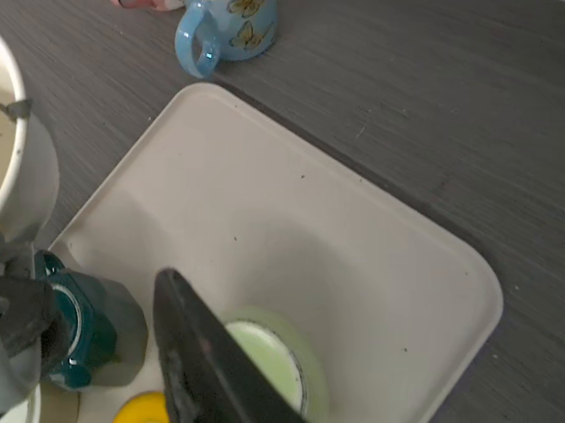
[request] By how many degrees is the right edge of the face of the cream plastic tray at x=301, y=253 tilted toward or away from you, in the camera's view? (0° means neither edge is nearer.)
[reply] 0°
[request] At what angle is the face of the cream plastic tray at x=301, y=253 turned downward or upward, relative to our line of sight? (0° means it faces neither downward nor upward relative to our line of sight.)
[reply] 9° upward
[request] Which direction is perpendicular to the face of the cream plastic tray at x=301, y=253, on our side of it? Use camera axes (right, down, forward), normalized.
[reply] [-0.03, -0.22, -0.97]
